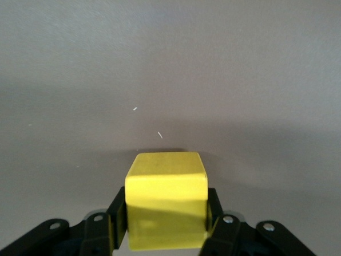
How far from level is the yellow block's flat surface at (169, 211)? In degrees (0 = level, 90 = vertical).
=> 3°
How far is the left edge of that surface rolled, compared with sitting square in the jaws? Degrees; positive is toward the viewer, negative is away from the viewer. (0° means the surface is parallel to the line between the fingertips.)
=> 2
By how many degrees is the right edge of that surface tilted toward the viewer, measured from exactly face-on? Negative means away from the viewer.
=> 1
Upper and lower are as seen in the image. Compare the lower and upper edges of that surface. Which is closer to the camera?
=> The upper edge
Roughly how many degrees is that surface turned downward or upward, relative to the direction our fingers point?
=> 1° downward
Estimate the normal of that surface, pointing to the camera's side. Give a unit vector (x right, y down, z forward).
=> (-0.01, 0.17, -0.99)
